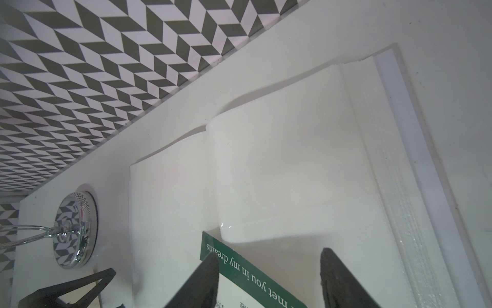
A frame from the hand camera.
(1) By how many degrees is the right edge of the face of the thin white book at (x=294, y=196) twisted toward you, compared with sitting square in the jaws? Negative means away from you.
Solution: 25
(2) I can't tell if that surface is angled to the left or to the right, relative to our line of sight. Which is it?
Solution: Left.
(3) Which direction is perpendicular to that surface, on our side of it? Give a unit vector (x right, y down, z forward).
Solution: [-0.46, -0.18, -0.87]
